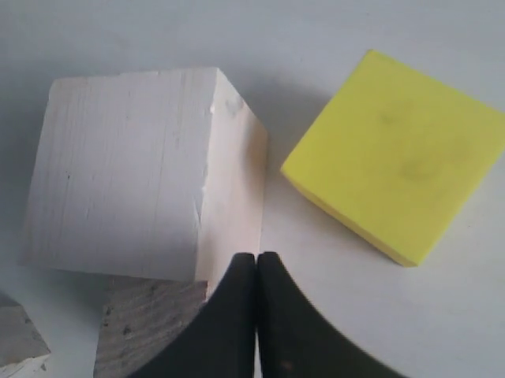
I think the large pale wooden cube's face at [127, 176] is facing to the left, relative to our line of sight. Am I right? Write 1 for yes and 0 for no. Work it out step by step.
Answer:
Normal (right, down, forward): (-0.26, -0.18, -0.95)
Result: 1
